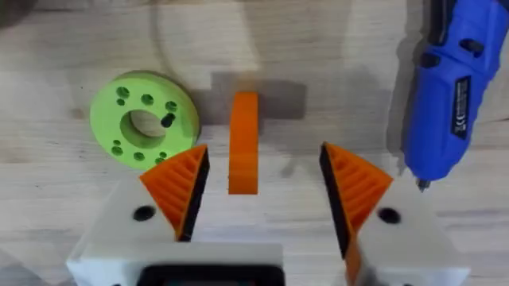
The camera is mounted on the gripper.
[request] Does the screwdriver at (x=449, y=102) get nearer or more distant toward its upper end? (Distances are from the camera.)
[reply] nearer
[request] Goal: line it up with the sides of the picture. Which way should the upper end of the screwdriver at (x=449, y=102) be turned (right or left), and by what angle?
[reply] turn it left by 18 degrees
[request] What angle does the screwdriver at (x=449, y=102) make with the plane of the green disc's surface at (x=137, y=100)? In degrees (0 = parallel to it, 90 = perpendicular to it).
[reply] 2 degrees
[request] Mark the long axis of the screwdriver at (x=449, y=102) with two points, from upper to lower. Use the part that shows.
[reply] (x=481, y=0) and (x=421, y=190)
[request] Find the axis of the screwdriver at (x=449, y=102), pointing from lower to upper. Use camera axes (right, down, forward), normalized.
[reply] x=-0.01, y=-0.88, z=-0.47
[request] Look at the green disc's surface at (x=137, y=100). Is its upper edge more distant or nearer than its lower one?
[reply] nearer
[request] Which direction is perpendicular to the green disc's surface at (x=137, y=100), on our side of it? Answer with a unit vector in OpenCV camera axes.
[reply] x=-0.01, y=0.50, z=-0.87
